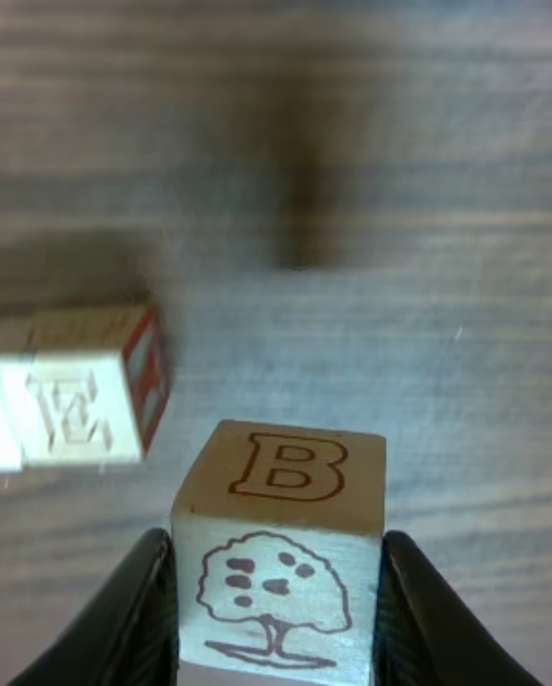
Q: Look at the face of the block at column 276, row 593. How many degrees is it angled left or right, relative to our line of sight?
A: Left by 12°
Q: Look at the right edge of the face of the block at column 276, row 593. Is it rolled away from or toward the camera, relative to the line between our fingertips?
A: Toward
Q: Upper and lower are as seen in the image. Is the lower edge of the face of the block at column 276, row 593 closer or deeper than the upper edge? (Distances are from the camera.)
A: Deeper
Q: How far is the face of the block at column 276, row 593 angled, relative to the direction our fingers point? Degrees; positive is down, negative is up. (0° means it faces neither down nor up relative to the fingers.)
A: -6
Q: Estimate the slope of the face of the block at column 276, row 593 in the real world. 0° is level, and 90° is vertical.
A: 9°
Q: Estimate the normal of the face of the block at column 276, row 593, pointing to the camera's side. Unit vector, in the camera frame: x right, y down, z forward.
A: x=-0.16, y=0.32, z=-0.93
